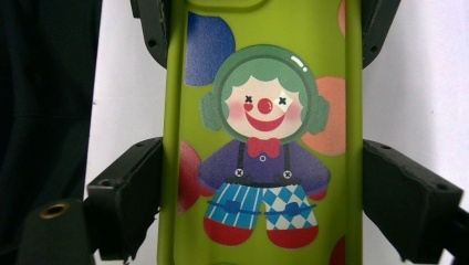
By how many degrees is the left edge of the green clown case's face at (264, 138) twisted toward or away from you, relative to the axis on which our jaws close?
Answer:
away by 1°
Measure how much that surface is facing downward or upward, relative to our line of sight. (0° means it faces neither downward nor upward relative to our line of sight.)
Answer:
up by 4°
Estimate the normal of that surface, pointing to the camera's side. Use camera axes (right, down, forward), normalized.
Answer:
x=-0.01, y=-0.09, z=-1.00
